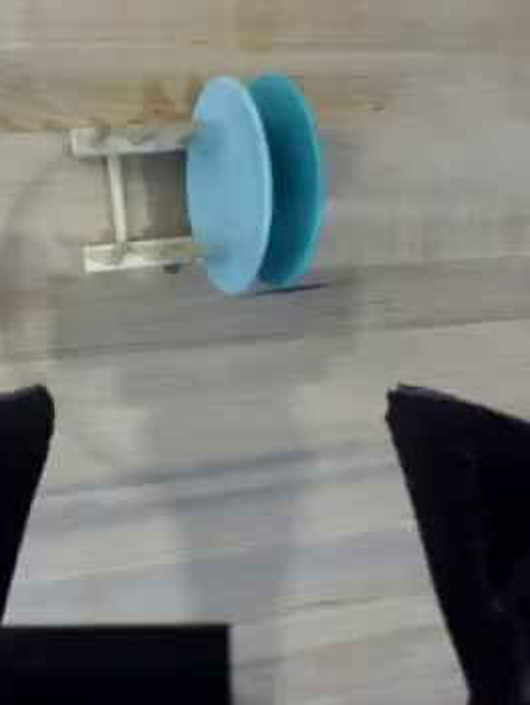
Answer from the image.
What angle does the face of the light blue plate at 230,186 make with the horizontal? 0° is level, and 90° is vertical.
83°
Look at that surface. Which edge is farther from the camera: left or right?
left
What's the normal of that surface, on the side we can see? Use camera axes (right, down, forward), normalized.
x=-0.91, y=0.11, z=-0.40
